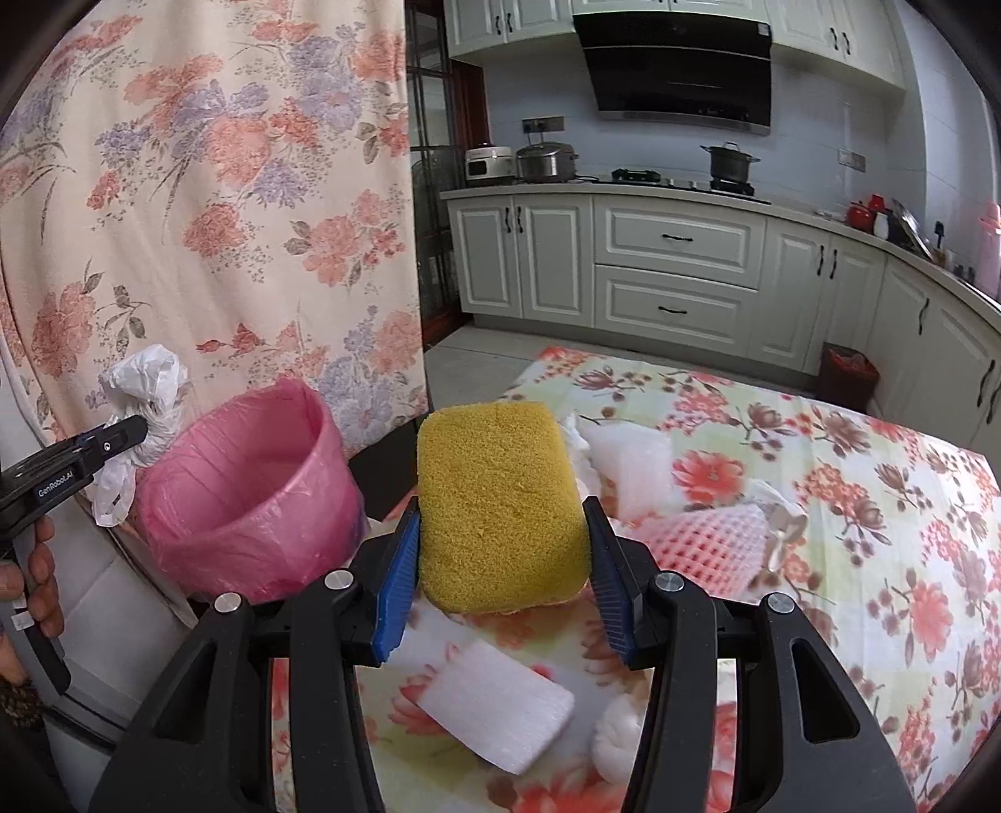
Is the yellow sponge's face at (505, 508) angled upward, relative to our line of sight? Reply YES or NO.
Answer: YES
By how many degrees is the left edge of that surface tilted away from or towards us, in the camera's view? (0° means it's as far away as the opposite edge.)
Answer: towards us by 1°
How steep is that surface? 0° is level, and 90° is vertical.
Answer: 21°
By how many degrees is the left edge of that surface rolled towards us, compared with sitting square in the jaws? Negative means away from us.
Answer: 0
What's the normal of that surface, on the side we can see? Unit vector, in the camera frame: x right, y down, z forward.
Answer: (0.00, -0.58, -0.82)
